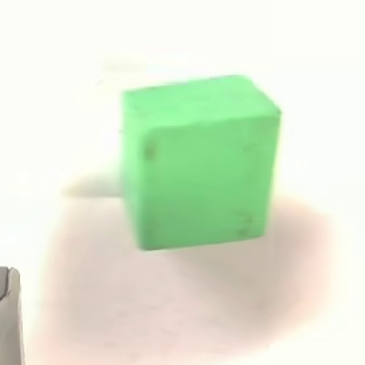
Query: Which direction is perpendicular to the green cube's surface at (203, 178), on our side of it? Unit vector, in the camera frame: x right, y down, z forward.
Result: [0.22, 0.43, -0.88]
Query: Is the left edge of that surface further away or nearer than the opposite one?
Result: nearer
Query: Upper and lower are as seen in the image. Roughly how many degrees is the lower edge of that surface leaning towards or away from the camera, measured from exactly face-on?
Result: away from the camera by 26 degrees
